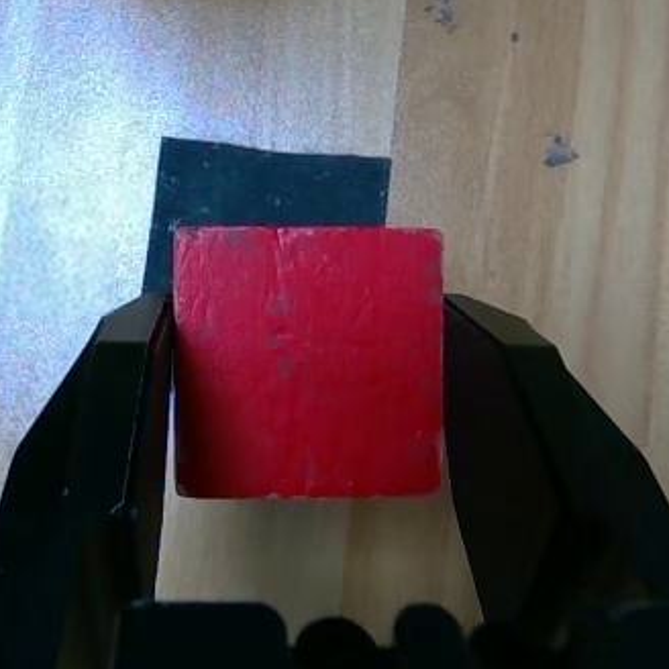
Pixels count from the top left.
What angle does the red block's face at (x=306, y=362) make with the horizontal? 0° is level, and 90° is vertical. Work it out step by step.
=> Normal (right, down, forward): x=0.12, y=0.02, z=-0.99
Up: x=0.07, y=-0.07, z=-0.99
Result: 6°
